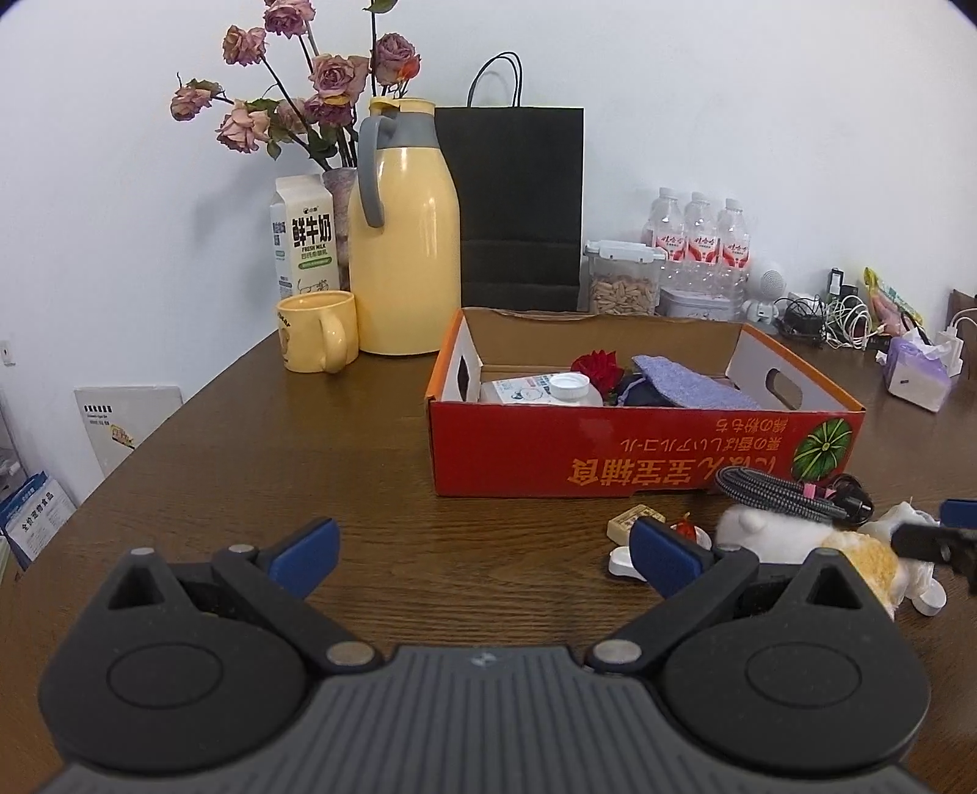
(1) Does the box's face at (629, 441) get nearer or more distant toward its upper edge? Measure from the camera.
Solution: nearer
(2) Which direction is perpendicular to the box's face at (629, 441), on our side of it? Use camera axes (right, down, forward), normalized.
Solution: x=-0.02, y=0.47, z=-0.88
